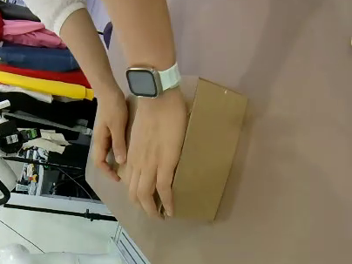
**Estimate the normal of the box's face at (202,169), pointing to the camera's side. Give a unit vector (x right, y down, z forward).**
[0.45, 0.15, -0.88]

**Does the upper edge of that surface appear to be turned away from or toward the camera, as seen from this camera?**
Toward the camera

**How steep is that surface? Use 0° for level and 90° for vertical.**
87°

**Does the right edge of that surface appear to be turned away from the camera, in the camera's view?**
Yes

